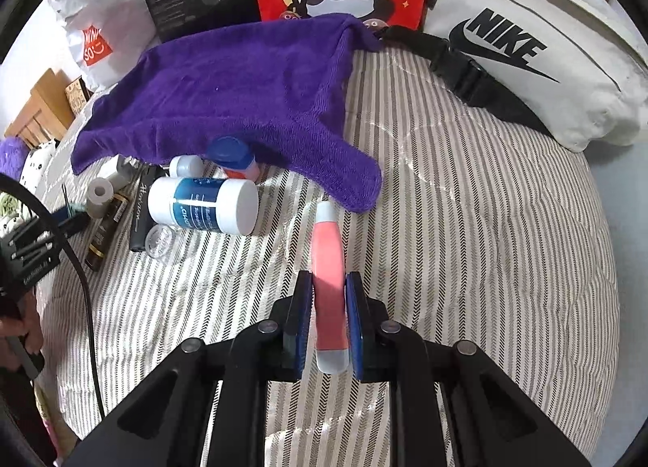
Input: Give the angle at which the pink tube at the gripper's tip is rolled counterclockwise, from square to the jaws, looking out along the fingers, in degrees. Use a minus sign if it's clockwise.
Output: 6
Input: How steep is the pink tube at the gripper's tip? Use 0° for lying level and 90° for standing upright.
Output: 1 degree
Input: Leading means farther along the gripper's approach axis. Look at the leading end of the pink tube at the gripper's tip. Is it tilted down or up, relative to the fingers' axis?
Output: up
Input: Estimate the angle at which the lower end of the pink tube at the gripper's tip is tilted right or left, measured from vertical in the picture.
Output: right by 4 degrees
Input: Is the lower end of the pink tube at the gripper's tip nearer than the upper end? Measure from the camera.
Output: yep
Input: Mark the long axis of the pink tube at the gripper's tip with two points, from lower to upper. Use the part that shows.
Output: <336, 374> and <322, 201>
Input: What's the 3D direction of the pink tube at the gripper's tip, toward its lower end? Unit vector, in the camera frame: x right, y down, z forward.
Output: (0.07, 0.92, -0.40)
